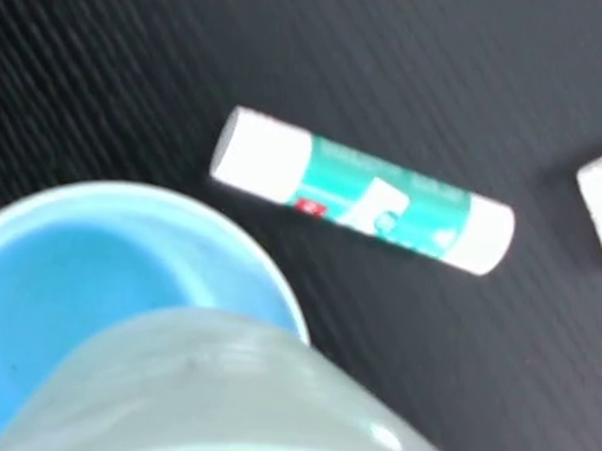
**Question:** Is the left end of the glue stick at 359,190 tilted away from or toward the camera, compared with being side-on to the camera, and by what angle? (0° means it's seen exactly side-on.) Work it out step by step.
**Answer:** Ends: left 221,134; right 507,250
Axis, right to left (right, down, forward): (-0.87, -0.37, -0.33)
Result: toward by 22°

